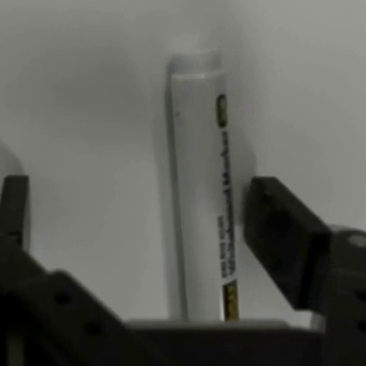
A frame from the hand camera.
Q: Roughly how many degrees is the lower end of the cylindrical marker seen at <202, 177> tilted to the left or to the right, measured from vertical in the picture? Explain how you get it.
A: Ends: lower <211, 321>; upper <193, 40>
Result: 4° to the right.
